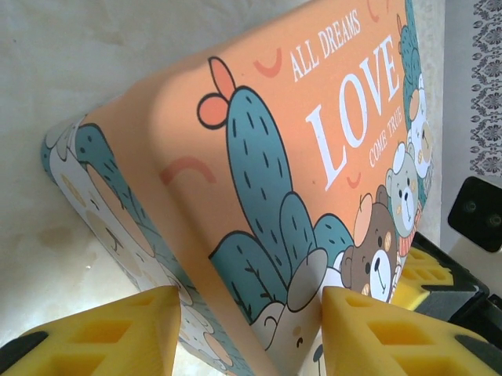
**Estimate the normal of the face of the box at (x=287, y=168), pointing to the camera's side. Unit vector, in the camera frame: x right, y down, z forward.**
x=0.74, y=0.02, z=-0.67

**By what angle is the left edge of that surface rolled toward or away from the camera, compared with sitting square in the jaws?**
47° toward the camera

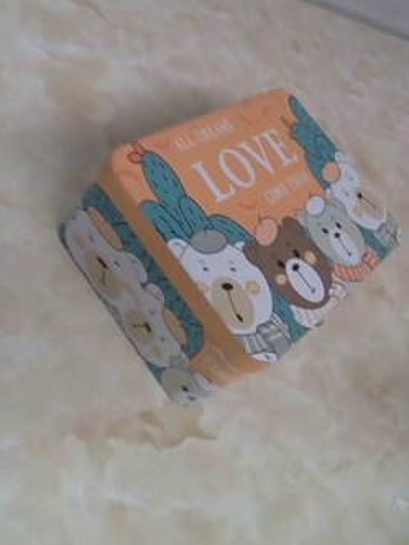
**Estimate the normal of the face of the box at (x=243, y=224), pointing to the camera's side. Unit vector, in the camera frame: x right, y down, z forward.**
x=0.53, y=-0.45, z=-0.72

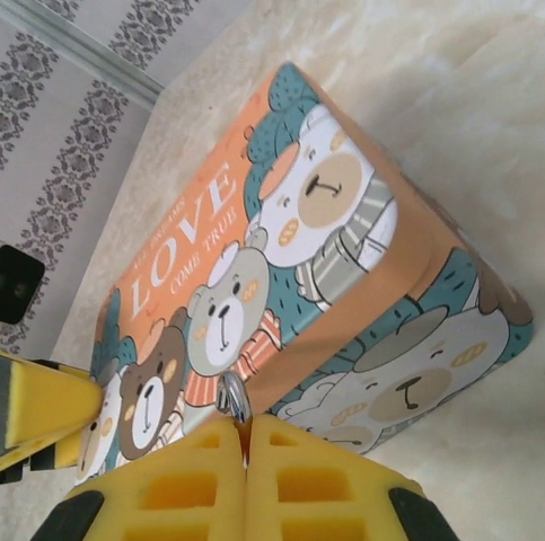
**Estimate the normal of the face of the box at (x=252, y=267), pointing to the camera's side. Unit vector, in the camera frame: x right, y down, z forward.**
x=-0.75, y=-0.39, z=-0.53

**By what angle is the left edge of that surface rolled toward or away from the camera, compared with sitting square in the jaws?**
52° away from the camera

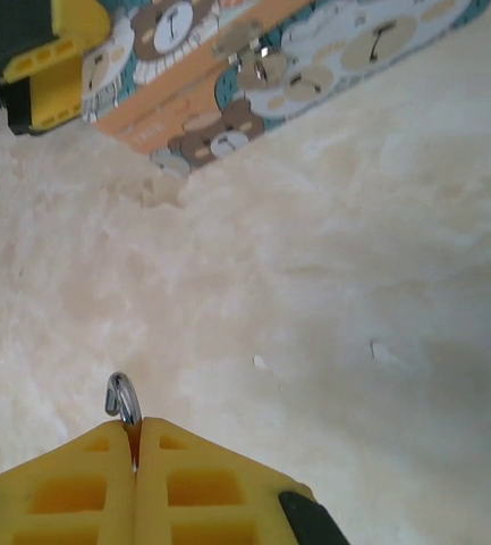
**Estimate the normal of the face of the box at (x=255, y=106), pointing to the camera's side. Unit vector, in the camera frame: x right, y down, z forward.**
x=0.16, y=0.93, z=-0.33

